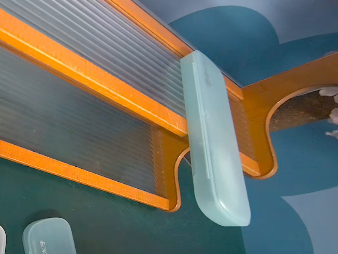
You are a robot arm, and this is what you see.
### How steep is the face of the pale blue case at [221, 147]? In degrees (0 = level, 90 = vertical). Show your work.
Normal (right, down, forward): [0.83, -0.32, -0.45]
Up: [0.86, -0.29, -0.42]
Result: 3°

